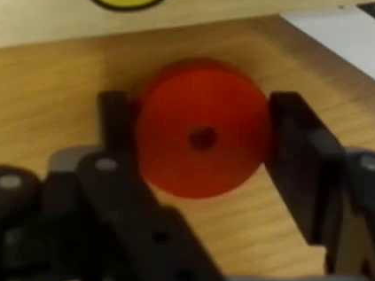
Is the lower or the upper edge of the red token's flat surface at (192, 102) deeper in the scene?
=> lower
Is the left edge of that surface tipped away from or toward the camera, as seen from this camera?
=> toward
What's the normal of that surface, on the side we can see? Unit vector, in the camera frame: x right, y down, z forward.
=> (0.20, 0.41, -0.89)
